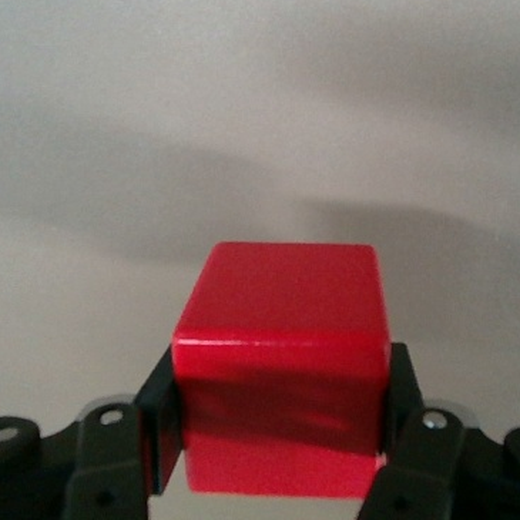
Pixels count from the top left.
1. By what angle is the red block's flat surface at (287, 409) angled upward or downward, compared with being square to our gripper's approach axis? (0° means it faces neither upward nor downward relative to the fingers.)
12° downward.
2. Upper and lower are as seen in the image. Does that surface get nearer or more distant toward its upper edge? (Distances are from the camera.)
Nearer.
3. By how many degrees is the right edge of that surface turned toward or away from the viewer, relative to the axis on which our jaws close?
1° toward the viewer.
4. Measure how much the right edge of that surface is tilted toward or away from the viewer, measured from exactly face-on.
5° toward the viewer.
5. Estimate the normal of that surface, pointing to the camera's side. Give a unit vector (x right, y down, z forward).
(-0.12, 0.42, -0.90)
